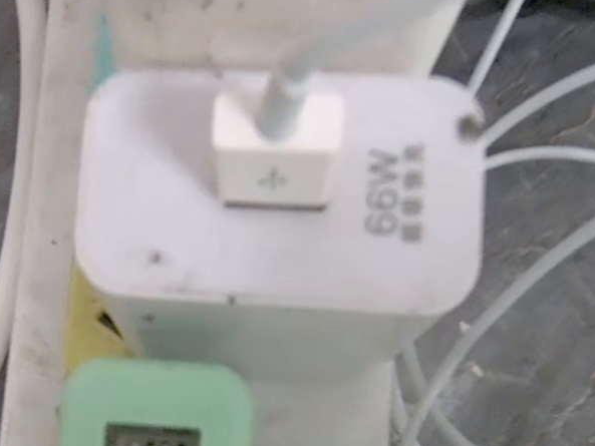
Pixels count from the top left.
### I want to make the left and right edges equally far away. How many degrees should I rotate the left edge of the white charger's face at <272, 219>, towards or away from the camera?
turn it away from the camera by 3 deg

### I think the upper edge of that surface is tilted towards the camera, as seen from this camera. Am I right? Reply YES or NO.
NO

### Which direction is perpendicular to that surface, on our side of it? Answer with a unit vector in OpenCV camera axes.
(0.08, -0.34, -0.94)

